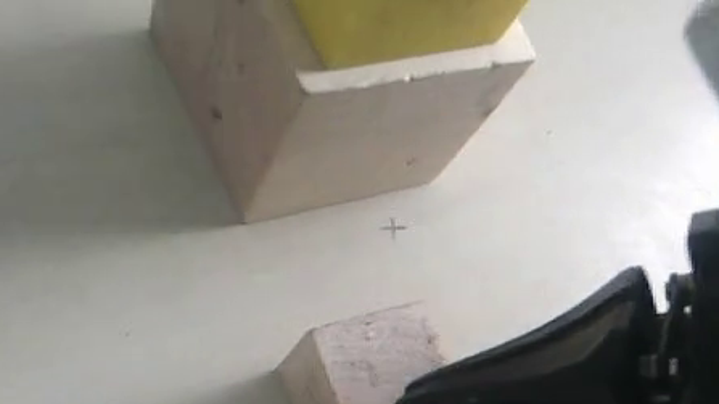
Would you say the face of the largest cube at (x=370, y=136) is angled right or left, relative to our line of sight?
Right.
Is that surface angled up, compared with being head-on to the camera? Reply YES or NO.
NO
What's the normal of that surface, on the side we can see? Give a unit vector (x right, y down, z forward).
x=0.39, y=0.86, z=-0.32
